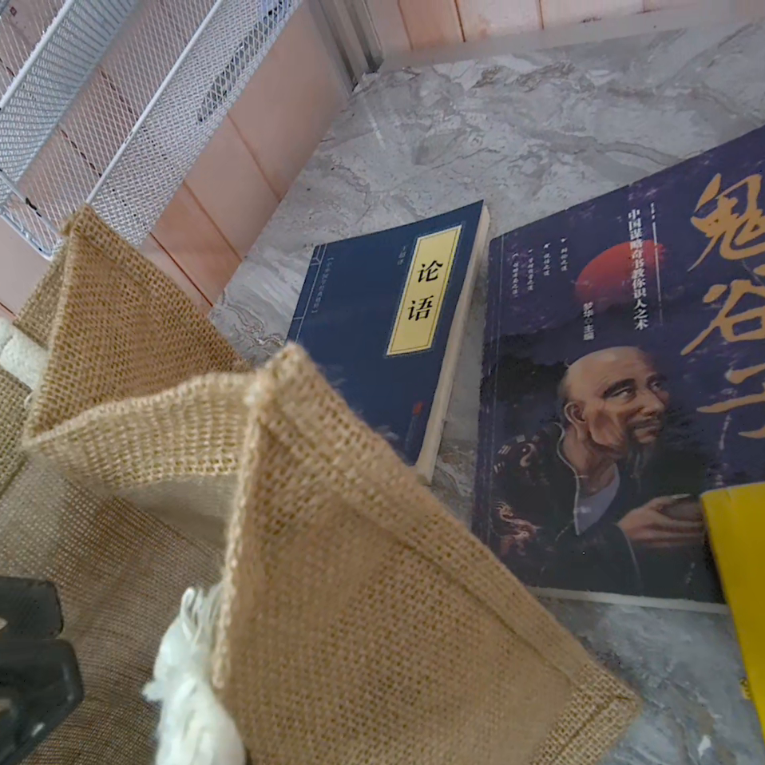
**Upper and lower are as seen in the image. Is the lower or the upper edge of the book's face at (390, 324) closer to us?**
Lower.

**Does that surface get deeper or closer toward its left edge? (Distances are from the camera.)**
Deeper.

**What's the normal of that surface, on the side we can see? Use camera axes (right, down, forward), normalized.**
(-0.39, -0.53, -0.75)

